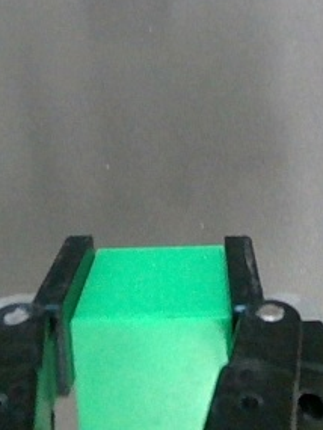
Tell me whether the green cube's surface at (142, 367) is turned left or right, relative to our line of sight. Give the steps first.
Normal (right, down, forward): [-0.11, 0.43, -0.90]
Result: Left

